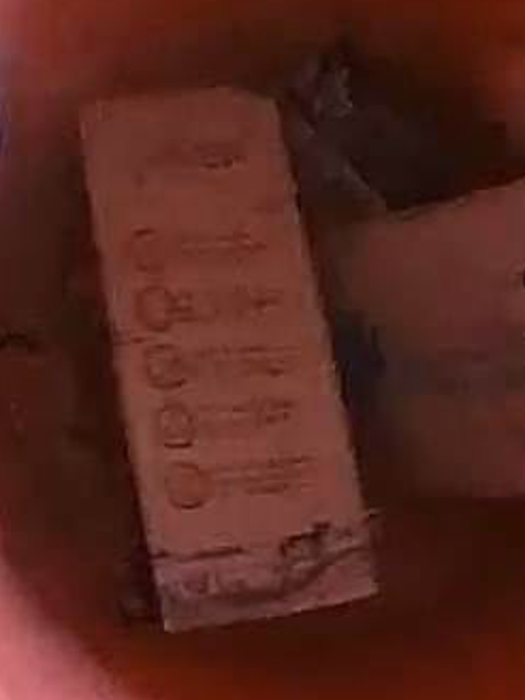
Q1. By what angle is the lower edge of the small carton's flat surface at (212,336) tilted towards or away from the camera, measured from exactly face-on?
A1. 3 deg away

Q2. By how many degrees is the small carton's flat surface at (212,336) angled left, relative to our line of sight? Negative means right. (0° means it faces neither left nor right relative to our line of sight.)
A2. -10

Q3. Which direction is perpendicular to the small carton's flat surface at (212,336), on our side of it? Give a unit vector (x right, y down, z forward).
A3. (0.20, 0.05, -0.98)

